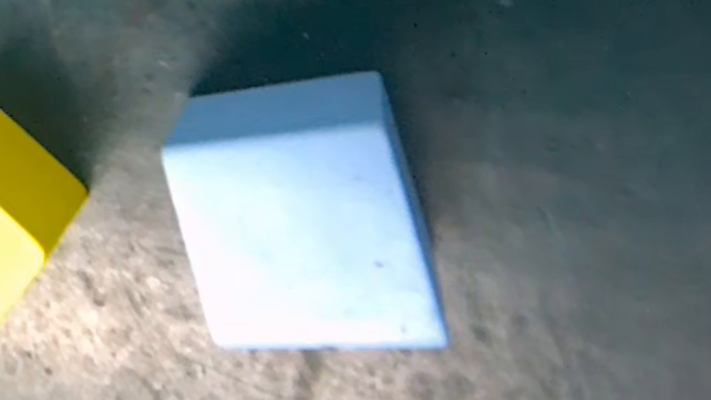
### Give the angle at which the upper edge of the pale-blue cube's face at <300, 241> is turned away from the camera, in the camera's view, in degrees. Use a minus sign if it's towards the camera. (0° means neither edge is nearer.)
-20

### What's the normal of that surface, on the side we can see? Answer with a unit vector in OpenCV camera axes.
x=-0.02, y=0.32, z=-0.95

